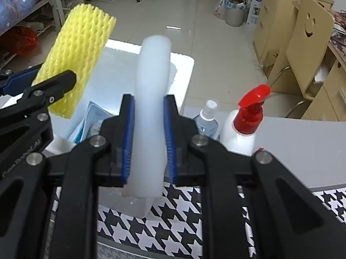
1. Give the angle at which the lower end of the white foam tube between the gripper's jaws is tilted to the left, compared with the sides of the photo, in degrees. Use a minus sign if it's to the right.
3
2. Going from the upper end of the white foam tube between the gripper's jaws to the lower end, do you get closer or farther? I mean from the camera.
Closer.
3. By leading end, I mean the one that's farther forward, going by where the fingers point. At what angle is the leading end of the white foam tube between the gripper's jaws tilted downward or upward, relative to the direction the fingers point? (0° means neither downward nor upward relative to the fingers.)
43° up.
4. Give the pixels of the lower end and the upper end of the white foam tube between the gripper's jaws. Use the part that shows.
(146, 197) and (154, 35)
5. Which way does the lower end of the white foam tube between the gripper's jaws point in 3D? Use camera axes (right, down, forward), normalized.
x=-0.01, y=0.98, z=-0.18
